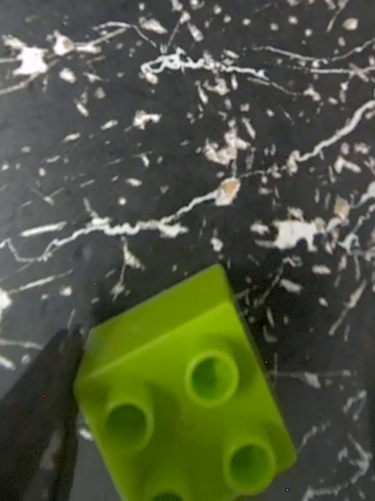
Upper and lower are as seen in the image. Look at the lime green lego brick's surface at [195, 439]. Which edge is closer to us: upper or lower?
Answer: upper
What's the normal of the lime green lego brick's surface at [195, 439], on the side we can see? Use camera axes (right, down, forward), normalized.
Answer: (0.05, 0.20, -0.98)
